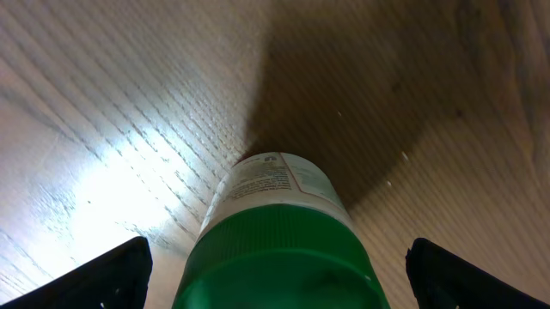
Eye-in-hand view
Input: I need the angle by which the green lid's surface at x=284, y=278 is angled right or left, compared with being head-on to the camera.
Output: right by 5°
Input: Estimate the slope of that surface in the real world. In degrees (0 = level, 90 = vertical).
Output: 11°
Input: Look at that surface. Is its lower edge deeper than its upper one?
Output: yes
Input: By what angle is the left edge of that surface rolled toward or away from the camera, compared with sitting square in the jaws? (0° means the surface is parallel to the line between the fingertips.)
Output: toward by 3°
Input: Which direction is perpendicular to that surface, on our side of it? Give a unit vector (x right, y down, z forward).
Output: (0.04, 0.13, -0.99)
